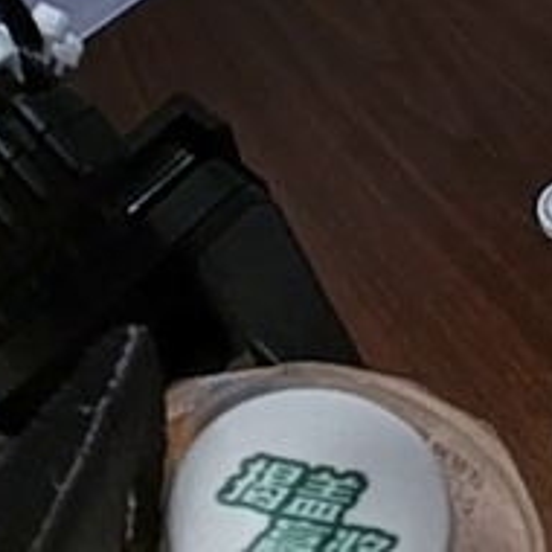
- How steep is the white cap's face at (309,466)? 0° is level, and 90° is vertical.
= 23°
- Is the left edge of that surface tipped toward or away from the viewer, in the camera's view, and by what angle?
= 1° toward the viewer
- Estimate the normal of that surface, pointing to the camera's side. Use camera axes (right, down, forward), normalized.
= x=-0.01, y=-0.32, z=-0.95
